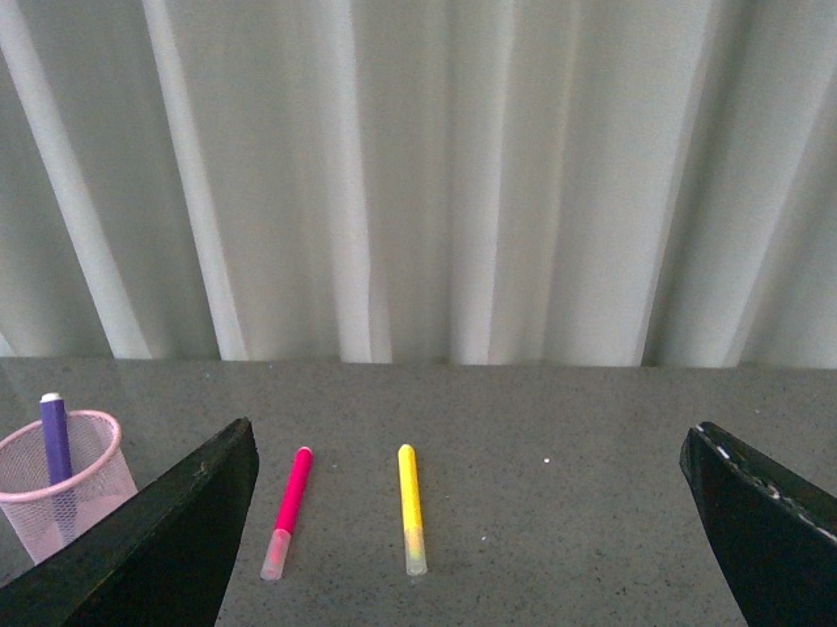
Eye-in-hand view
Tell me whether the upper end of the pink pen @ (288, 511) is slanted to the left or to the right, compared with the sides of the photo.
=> right
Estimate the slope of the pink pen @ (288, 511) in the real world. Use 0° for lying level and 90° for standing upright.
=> 0 degrees
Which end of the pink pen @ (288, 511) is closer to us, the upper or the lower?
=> lower
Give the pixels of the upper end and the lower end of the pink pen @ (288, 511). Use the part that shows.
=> (306, 447) and (269, 580)
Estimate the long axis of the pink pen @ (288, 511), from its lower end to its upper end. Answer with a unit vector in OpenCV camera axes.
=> x=0.01, y=-0.46, z=0.89
